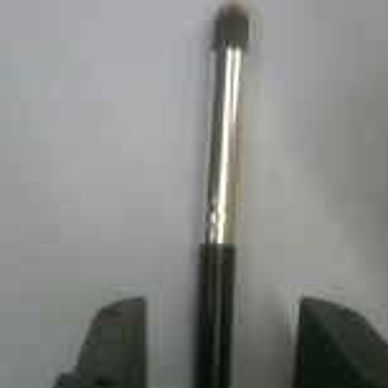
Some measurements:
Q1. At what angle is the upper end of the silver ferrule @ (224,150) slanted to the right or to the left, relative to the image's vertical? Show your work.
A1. Ends: upper (229,49); lower (219,242)
Result: Right by 3 degrees.

